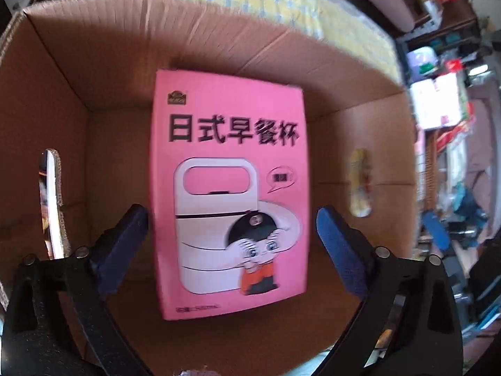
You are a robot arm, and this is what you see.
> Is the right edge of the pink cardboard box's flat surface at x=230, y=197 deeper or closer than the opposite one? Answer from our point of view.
deeper
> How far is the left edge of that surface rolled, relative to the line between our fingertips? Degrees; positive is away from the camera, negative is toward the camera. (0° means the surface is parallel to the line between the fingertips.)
-18
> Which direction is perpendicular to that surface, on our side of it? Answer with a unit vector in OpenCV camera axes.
(0.41, 0.06, -0.91)
